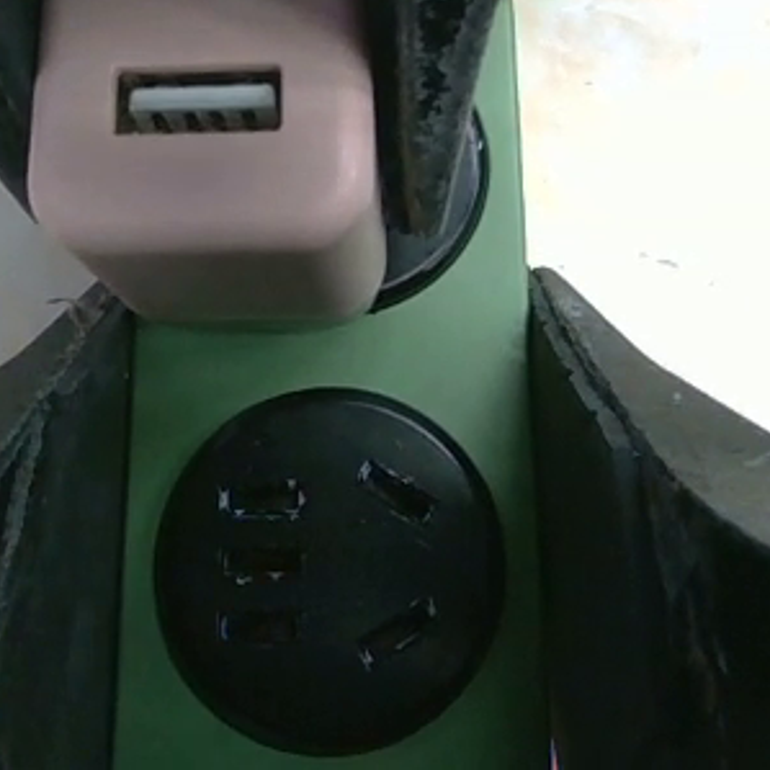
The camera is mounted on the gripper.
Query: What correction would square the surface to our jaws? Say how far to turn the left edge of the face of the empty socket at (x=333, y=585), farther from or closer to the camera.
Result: 0 degrees.
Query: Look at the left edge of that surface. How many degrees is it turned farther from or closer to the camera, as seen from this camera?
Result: 0 degrees.
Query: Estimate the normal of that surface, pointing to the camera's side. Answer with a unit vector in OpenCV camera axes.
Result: [0.05, -0.10, -0.99]
